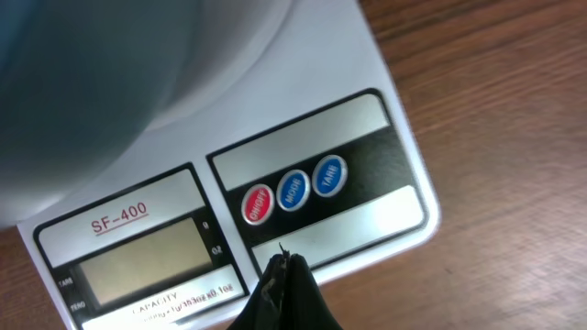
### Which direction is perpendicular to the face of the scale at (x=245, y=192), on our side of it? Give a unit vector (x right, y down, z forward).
[-0.02, 0.07, -1.00]

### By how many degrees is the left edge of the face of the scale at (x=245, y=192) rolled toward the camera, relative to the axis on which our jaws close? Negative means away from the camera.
-1

